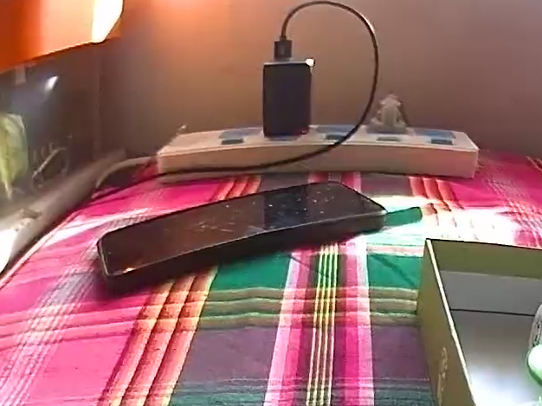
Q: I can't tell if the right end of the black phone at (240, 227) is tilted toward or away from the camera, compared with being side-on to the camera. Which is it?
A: Away
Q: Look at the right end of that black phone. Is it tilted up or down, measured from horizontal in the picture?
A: Up
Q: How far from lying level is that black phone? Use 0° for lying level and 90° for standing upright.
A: 0 degrees
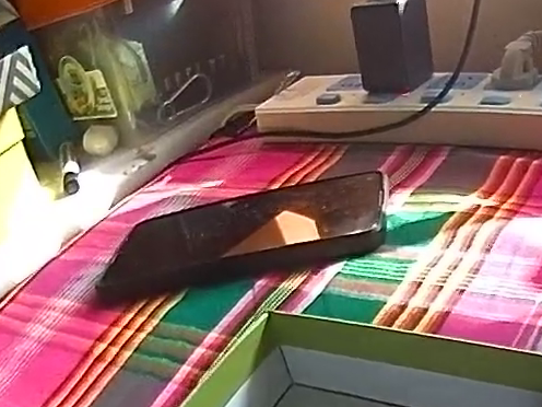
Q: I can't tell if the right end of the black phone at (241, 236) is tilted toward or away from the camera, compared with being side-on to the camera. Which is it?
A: Toward
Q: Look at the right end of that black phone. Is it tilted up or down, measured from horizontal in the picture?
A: Up
